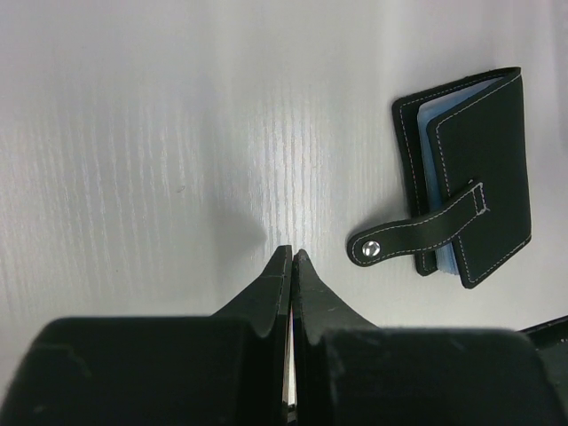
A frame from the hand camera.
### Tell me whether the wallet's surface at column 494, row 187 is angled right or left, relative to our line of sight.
Right.

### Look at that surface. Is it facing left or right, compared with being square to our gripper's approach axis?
Right.

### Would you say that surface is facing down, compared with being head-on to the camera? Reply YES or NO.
YES

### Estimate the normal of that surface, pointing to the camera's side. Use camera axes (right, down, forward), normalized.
[0.39, 0.19, -0.90]

